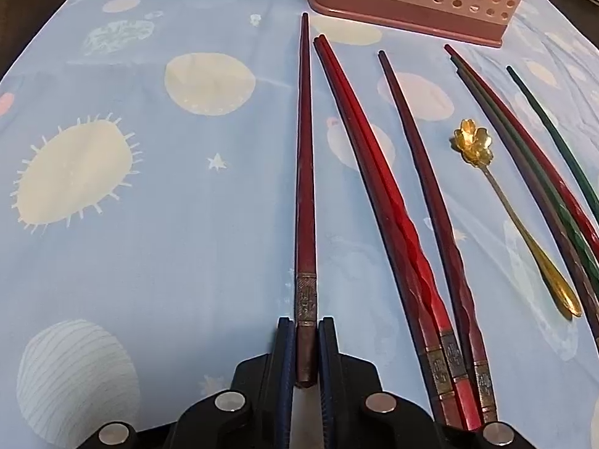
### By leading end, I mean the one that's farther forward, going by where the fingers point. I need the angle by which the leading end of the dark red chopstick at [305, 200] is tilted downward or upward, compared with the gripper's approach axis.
Upward by 43 degrees

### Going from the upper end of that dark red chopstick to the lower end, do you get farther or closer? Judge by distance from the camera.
Closer

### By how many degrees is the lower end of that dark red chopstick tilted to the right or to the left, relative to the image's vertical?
0 degrees

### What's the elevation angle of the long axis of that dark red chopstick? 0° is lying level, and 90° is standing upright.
0 degrees

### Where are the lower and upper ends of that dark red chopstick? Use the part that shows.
[306, 387] and [304, 15]

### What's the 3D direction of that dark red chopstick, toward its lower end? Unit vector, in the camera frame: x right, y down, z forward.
x=-0.01, y=0.84, z=-0.54

